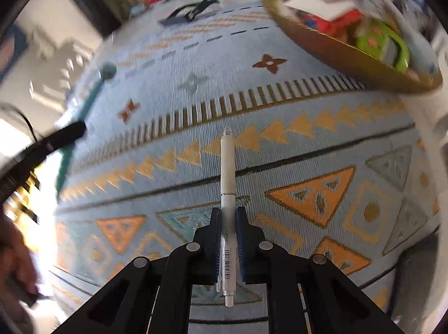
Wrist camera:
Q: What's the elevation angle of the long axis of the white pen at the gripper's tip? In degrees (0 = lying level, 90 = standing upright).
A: 0°
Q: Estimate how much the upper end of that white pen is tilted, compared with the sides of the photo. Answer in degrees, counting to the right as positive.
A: 0
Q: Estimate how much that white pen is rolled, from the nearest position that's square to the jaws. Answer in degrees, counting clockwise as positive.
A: 0
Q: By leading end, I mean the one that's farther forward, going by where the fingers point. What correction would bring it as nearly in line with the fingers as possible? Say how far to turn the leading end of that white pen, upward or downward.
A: turn it down by 57°
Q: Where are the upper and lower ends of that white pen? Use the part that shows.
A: <228, 126> and <228, 306>
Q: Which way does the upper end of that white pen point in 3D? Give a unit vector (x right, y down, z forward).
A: (0.00, -0.95, 0.32)
